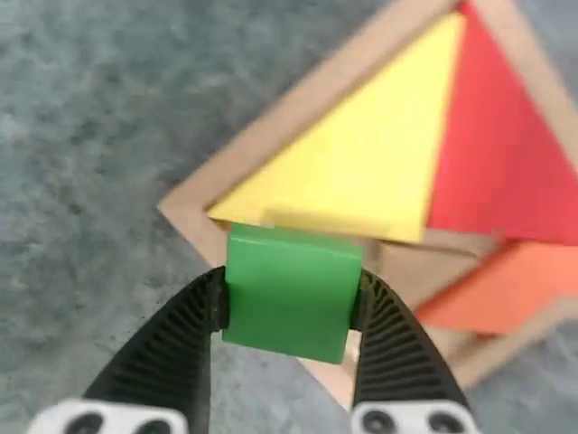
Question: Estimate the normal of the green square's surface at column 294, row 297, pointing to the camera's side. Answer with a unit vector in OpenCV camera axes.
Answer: [-0.10, 0.28, -0.95]

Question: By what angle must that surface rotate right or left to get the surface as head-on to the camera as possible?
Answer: Turn it right by 6°

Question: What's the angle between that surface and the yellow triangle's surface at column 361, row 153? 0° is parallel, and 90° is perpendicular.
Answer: 7°

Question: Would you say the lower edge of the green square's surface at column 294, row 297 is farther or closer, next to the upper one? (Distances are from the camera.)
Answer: Farther

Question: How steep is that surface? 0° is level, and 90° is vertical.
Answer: 8°

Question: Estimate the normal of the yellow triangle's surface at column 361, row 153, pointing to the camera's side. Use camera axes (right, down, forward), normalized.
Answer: [0.00, 0.23, -0.97]

